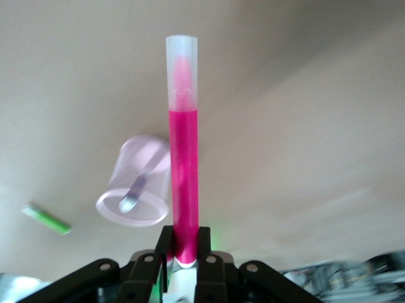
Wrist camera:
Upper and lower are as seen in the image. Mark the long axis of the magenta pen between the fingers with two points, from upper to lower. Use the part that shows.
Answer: (181,35) and (186,268)
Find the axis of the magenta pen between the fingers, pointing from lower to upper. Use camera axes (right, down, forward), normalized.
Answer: (0.00, -0.97, -0.24)
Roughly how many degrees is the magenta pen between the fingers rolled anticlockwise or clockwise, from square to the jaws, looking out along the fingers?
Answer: 0 degrees.
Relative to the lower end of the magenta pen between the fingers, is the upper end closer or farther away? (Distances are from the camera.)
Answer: Closer.
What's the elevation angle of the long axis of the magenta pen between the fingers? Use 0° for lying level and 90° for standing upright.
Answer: 34 degrees.
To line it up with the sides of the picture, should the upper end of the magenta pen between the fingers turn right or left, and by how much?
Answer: Turn it right by 1 degree.
